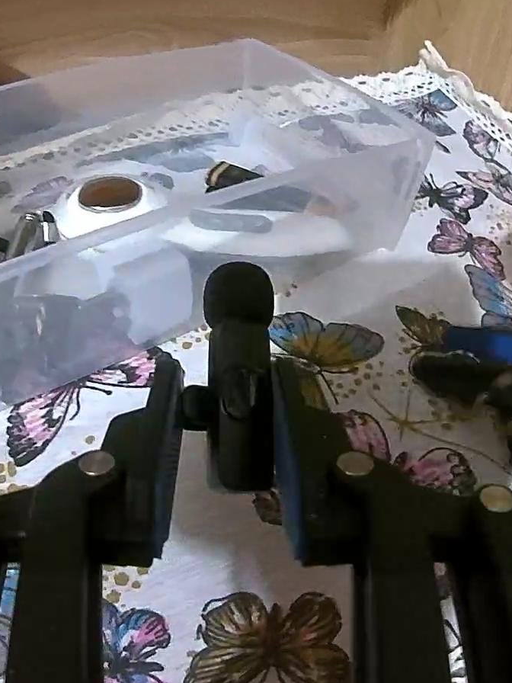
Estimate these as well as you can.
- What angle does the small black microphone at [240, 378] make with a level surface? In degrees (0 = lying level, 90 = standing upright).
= 13°.
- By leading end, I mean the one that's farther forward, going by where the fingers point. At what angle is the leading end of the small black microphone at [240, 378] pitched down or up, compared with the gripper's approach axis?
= 41° up.
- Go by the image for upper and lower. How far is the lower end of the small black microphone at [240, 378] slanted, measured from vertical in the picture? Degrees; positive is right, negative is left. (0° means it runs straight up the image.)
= 1
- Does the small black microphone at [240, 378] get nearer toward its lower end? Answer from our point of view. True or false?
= True.
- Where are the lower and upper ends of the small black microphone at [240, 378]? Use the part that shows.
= [242, 493] and [238, 262]
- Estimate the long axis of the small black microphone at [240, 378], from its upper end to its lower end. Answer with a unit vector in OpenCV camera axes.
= (0.03, 0.92, -0.40)
